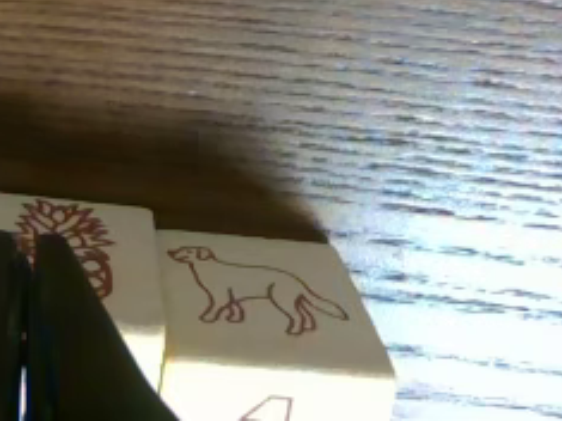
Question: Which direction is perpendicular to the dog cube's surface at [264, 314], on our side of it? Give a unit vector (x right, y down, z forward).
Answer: [0.20, -0.83, -0.52]

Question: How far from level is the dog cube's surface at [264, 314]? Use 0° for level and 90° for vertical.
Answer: 88°

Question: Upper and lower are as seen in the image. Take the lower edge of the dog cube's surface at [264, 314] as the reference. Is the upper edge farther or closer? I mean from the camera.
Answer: farther

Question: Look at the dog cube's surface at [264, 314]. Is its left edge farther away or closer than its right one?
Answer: closer

